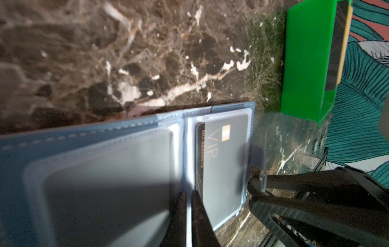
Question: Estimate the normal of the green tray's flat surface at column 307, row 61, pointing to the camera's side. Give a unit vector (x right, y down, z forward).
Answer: x=-0.89, y=0.23, z=-0.38

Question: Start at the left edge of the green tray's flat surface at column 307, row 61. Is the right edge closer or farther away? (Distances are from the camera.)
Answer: closer

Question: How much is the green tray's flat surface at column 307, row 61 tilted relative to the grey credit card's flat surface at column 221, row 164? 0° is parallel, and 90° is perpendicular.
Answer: 77 deg

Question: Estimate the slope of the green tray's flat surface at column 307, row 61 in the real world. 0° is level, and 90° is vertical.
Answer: 76 deg

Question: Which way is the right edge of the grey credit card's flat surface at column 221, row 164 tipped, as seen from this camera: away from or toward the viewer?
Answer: away

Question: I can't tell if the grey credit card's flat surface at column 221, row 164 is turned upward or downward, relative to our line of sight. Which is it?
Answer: down

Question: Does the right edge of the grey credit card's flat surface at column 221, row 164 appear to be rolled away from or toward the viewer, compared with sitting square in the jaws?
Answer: away

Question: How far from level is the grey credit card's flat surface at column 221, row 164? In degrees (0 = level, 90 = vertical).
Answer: 1 deg

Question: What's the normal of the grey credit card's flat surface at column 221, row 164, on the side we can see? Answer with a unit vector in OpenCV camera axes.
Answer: x=0.62, y=0.19, z=-0.76

